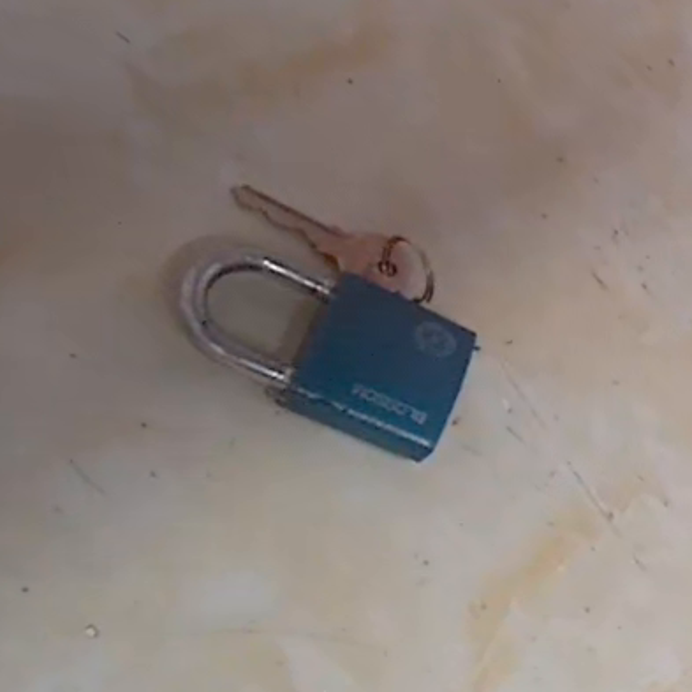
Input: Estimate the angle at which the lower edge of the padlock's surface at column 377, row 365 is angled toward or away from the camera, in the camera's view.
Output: toward by 25 degrees
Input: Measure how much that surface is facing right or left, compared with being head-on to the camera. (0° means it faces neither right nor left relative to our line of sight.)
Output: right by 22 degrees
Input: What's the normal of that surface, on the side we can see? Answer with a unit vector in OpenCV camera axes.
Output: (0.32, -0.41, -0.85)
